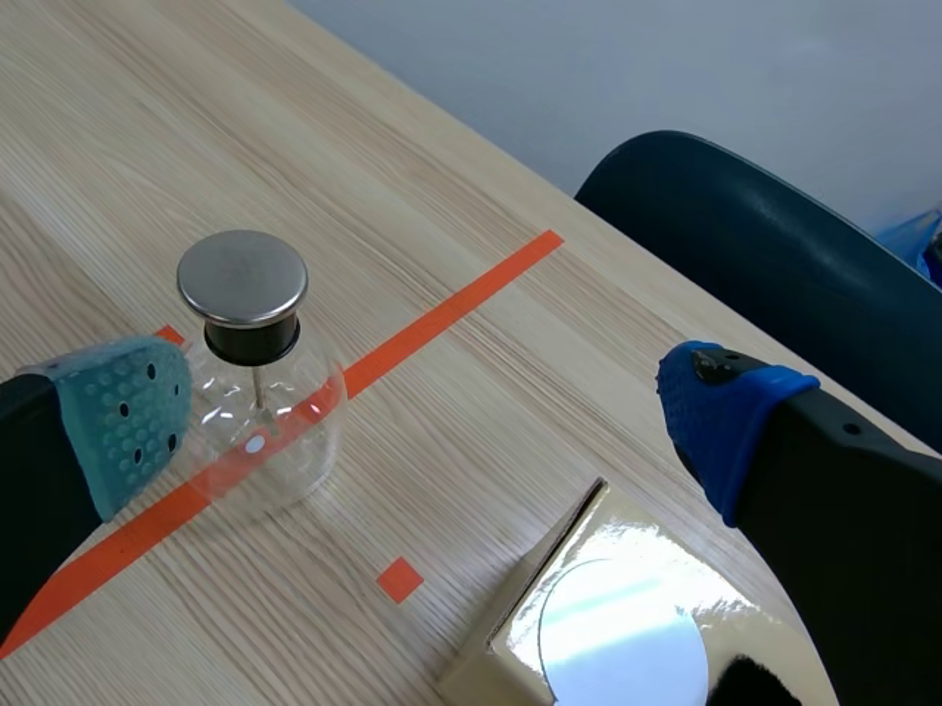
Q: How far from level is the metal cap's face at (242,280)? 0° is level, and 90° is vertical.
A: 2°
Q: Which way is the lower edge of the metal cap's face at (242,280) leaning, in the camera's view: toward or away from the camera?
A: toward
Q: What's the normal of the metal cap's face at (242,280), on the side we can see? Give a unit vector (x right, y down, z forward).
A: [0.23, -0.57, -0.79]
